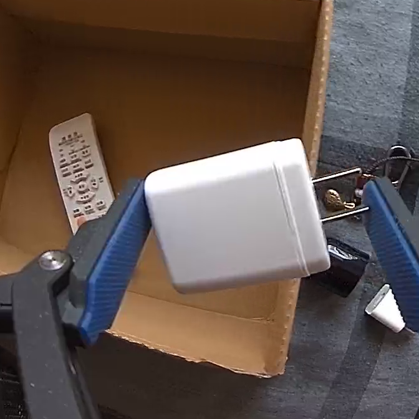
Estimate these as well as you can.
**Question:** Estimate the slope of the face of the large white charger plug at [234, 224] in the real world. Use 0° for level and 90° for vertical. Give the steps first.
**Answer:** Normal (right, down, forward): x=-0.23, y=0.08, z=-0.97
Up: x=-0.22, y=-0.03, z=-0.98
Result: 7°.

